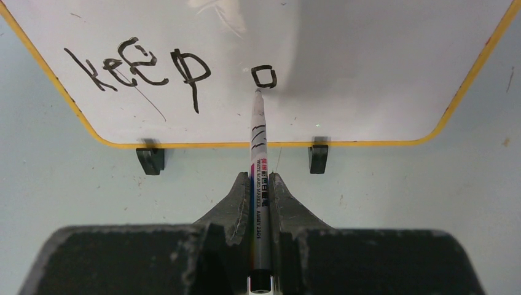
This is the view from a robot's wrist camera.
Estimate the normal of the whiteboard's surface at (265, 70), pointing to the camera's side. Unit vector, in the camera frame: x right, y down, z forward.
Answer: [-0.07, 0.75, -0.66]
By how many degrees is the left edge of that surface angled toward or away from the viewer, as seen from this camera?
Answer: 4° away from the viewer
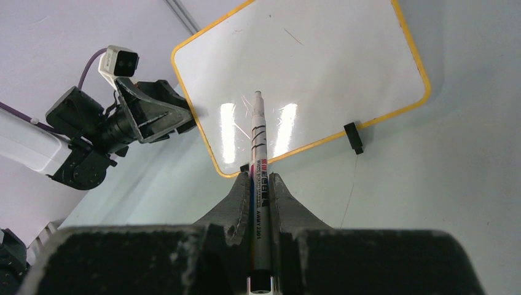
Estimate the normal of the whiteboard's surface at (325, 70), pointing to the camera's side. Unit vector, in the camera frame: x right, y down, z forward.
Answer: [-0.46, 0.21, -0.86]
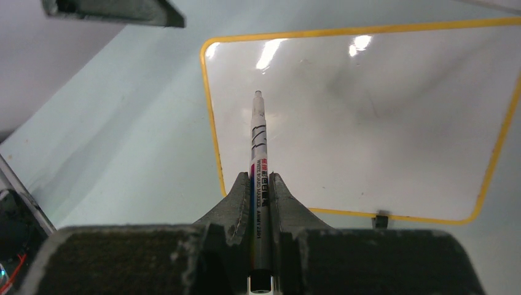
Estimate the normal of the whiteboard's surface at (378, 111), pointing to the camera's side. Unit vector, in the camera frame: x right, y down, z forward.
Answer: [-0.45, 0.40, -0.80]
